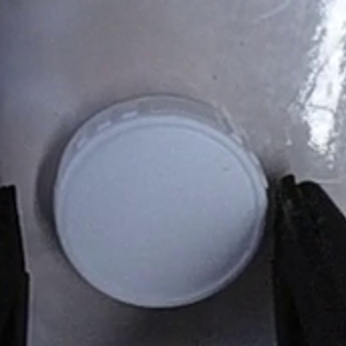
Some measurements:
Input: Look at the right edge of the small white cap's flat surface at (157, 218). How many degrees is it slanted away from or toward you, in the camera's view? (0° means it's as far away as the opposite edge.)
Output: 5° away from me
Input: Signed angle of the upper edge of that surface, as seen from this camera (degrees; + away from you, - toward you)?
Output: -20
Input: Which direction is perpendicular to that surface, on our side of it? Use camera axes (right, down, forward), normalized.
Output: (0.10, 0.28, -0.96)
